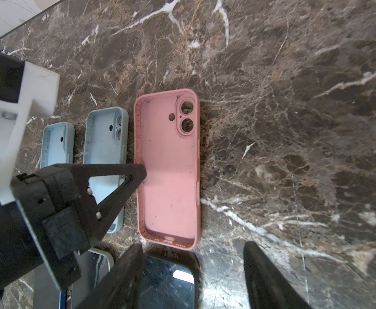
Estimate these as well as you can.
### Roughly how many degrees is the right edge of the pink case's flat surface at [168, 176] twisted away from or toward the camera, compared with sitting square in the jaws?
24° toward.

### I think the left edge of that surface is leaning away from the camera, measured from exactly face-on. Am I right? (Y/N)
Y

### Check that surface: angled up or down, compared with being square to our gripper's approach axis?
Up.

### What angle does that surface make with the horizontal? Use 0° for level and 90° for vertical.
3°.

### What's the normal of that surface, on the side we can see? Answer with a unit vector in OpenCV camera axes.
(-0.43, -0.02, -0.90)

